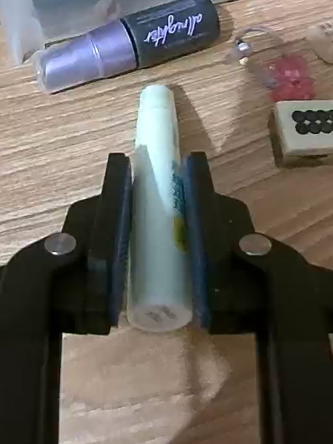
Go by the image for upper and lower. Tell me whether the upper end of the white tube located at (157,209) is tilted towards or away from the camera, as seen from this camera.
Away from the camera.
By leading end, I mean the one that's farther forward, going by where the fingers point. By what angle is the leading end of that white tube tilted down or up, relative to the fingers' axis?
16° up.
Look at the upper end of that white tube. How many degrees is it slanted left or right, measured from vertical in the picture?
1° left.
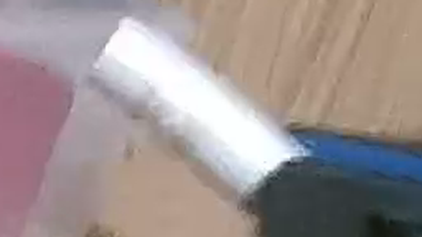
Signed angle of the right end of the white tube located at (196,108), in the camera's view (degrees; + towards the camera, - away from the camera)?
6
